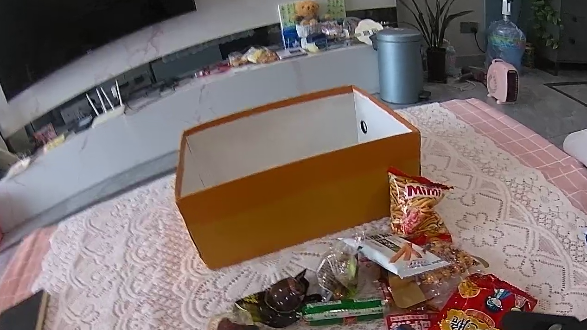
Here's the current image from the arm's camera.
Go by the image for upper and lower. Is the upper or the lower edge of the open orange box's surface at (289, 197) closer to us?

The upper edge.

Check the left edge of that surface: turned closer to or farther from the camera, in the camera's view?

Closer to the camera.

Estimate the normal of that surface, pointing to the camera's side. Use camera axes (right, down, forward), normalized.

[0.23, 0.45, -0.87]

